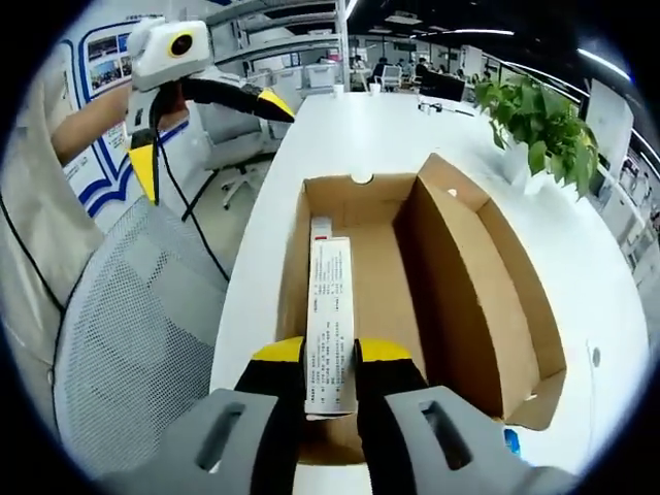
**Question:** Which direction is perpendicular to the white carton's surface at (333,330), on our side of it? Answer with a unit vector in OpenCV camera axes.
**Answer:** (-0.04, -0.62, -0.79)

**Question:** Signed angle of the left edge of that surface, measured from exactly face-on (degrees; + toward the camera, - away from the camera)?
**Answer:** -2

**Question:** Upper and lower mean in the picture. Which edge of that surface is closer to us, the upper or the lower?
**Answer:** Lower.

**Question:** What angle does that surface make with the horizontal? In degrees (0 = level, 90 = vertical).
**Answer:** 3°.

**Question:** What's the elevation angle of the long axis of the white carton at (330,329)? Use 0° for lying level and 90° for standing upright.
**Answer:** 2°.

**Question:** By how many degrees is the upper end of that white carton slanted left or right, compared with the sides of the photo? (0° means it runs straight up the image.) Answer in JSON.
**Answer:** {"direction": "right", "degrees": 1}

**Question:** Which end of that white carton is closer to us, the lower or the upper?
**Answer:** Lower.

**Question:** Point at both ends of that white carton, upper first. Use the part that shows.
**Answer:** (332,237) and (328,418)

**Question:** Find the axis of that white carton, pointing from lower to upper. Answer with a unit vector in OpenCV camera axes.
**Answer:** (0.02, -0.79, 0.62)

